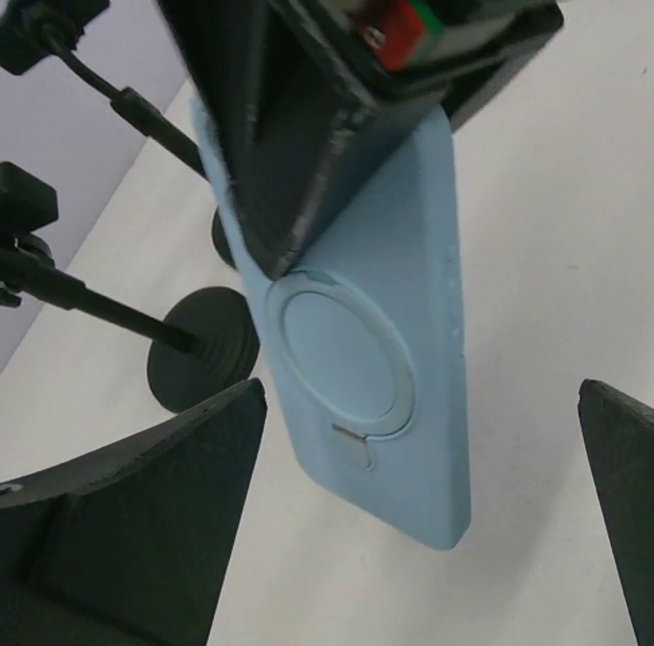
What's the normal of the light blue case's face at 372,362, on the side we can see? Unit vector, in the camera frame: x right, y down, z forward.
(-0.64, 0.52, -0.56)
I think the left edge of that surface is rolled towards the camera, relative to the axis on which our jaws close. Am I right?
No
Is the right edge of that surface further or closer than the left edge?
Closer
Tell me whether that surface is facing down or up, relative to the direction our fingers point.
Up
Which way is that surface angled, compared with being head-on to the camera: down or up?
Down
